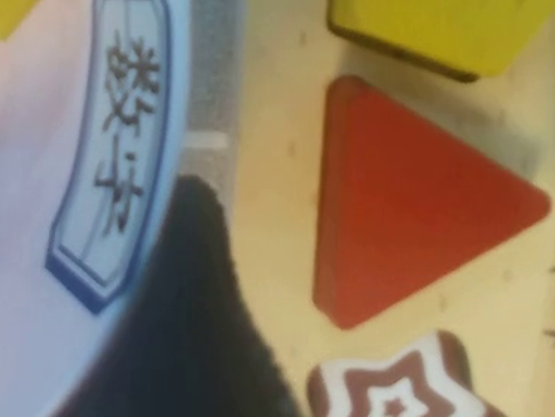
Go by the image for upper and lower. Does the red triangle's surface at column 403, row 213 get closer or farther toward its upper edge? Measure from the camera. Closer.
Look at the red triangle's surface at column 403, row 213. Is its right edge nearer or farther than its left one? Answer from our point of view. Farther.
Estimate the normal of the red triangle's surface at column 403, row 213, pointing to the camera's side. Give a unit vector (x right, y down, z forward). x=0.26, y=0.22, z=-0.94
